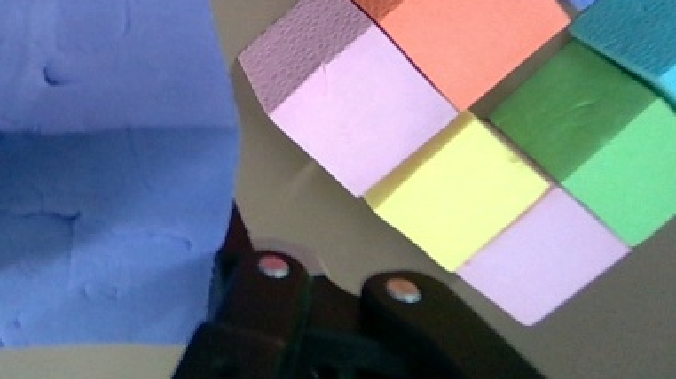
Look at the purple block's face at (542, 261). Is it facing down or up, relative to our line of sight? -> Down
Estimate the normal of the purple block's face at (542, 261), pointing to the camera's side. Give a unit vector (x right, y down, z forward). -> x=0.33, y=0.59, z=-0.73
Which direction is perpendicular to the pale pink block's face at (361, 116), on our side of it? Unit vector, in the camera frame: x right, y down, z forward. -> x=0.32, y=0.58, z=-0.75
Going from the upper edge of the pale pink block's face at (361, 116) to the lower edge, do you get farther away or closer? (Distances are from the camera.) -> Farther away
